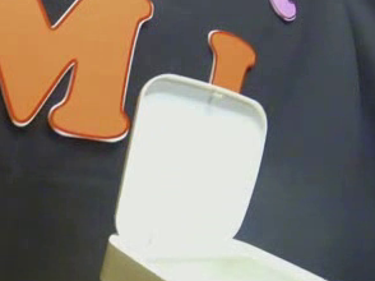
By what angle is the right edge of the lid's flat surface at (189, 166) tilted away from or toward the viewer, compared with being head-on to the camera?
41 degrees away
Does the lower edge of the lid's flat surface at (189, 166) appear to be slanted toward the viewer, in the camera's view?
no
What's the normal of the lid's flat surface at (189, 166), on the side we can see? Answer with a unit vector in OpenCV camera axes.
x=0.64, y=0.15, z=-0.75
